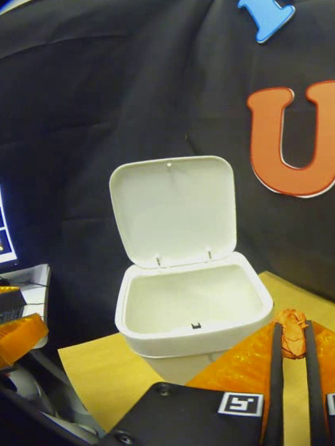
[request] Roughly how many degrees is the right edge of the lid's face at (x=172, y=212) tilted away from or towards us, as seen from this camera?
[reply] Away by 3 deg.
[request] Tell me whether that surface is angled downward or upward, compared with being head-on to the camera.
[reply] Down.
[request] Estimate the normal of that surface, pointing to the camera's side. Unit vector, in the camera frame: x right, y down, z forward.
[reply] [0.03, 0.38, -0.92]
